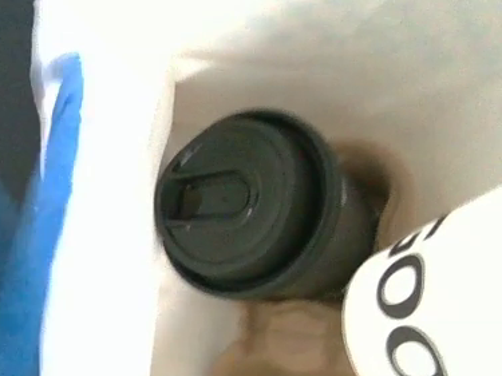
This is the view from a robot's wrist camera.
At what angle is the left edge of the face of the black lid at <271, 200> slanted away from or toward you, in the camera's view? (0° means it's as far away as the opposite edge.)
23 deg away.
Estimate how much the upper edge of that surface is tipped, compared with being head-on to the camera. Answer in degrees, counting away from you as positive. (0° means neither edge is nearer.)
15
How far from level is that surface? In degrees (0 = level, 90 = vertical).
41 deg.
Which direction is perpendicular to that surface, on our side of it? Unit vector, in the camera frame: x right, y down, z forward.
[-0.41, -0.25, -0.87]
